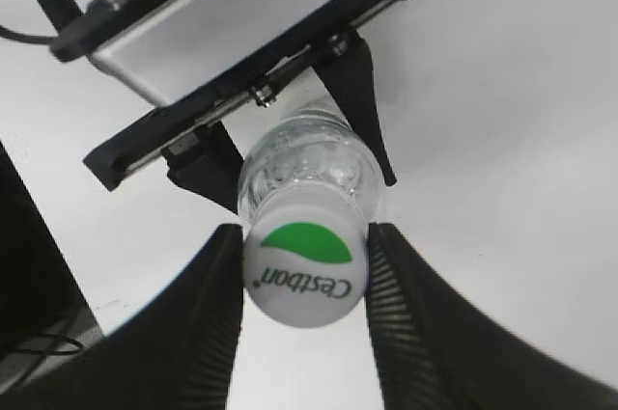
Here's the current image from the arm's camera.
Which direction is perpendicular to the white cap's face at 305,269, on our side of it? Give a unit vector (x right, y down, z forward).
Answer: x=-0.10, y=0.25, z=-0.96
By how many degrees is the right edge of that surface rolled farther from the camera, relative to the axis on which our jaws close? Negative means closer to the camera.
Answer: -7
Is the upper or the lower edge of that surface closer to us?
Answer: Upper
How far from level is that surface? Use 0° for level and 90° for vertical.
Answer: 4 deg
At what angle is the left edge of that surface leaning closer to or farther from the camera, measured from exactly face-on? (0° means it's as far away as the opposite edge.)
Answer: Farther by 6 deg
